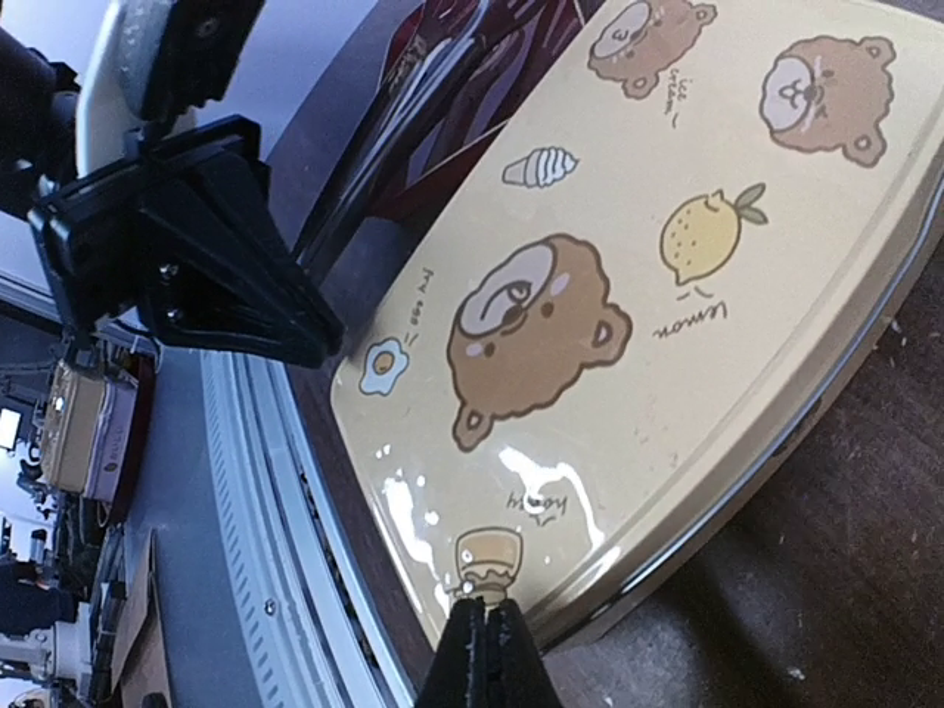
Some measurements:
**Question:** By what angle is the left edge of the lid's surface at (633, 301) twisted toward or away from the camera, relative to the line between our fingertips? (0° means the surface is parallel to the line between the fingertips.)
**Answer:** 40° away.

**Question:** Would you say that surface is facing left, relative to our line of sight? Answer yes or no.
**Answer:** Yes.

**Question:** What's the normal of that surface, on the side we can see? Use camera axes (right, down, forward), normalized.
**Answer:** (-0.67, -0.29, -0.68)

